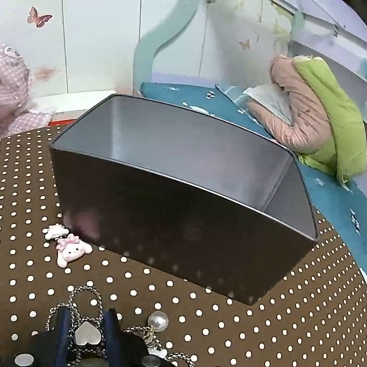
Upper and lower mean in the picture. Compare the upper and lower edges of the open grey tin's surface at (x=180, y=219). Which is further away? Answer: lower
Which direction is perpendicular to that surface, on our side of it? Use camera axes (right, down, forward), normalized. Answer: (-0.19, 0.56, -0.81)
